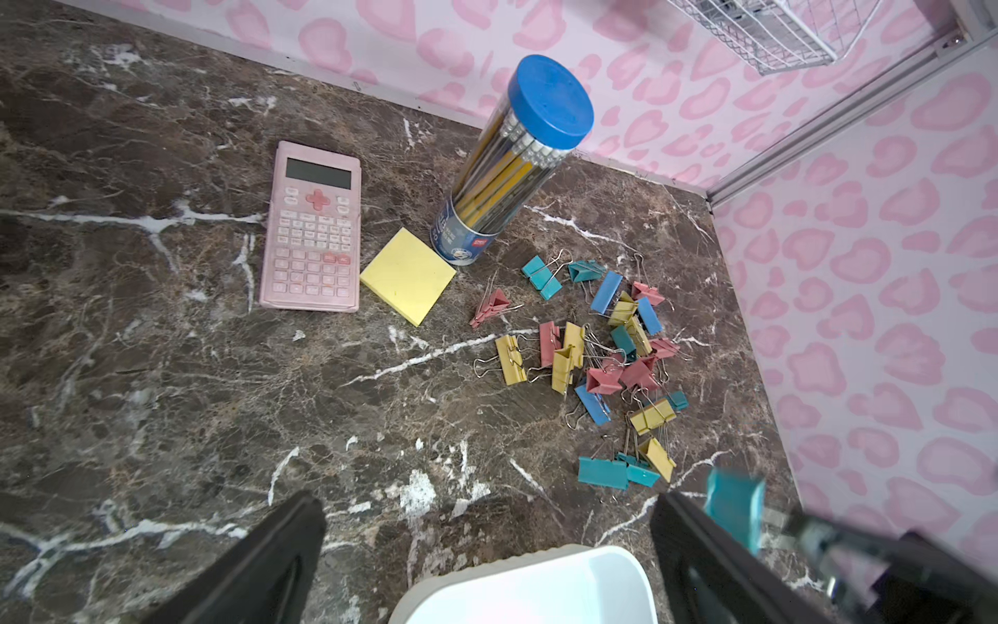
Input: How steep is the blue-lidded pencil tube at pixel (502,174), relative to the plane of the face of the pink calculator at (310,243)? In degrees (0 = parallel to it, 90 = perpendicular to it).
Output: 88 degrees
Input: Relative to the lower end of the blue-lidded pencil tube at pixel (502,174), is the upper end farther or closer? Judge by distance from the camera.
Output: closer
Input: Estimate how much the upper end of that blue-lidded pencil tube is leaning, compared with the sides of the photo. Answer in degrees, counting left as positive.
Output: -34
